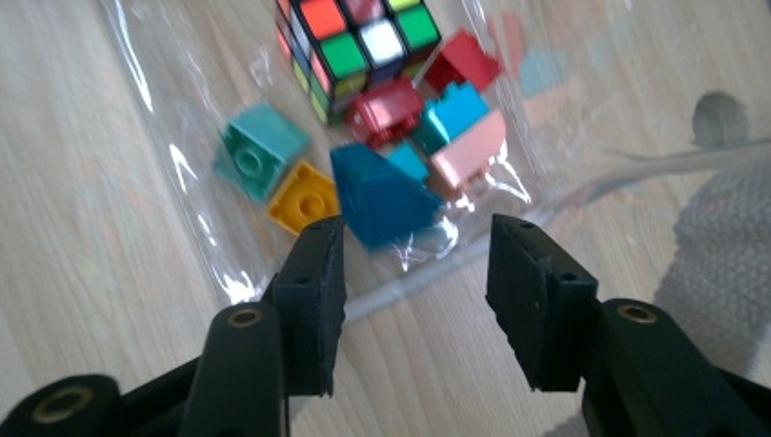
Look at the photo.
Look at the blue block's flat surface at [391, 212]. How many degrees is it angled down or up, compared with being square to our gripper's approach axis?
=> Down by 6°
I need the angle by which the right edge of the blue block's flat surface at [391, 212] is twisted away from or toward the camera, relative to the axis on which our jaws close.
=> Away by 17°
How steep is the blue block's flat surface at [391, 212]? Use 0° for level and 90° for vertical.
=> 28°
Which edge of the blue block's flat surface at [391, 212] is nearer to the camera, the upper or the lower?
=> Upper
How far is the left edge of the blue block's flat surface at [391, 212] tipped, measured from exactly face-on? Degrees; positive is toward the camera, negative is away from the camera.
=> 20
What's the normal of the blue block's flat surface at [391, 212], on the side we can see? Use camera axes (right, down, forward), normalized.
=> x=0.30, y=0.39, z=-0.87
